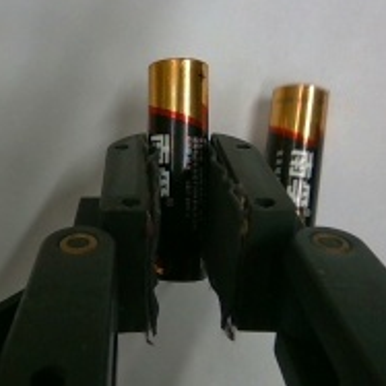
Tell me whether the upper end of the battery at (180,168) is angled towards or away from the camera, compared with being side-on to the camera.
towards the camera

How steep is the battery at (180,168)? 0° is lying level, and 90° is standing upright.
13°

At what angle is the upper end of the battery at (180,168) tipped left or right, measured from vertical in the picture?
left by 2°

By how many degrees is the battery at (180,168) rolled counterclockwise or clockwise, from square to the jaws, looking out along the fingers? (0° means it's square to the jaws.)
counterclockwise by 3°

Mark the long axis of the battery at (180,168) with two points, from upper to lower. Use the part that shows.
(176,58) and (184,279)

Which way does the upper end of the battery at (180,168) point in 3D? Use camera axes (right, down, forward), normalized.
[-0.03, -0.98, -0.19]

